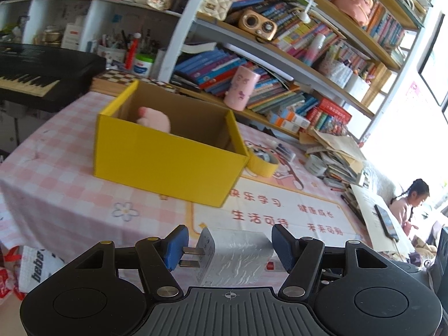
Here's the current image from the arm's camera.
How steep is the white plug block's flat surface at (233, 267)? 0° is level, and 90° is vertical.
70 degrees

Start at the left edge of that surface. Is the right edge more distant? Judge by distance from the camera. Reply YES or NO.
YES

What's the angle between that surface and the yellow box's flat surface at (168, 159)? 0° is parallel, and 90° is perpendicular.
20 degrees

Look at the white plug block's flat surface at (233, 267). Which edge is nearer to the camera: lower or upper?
Upper

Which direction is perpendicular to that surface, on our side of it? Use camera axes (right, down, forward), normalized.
(0.27, 0.30, -0.91)

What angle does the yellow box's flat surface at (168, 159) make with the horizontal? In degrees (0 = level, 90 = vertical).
89 degrees

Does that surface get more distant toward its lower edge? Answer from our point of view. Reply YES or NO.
YES

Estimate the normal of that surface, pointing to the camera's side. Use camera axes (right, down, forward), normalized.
(0.10, 0.59, -0.80)

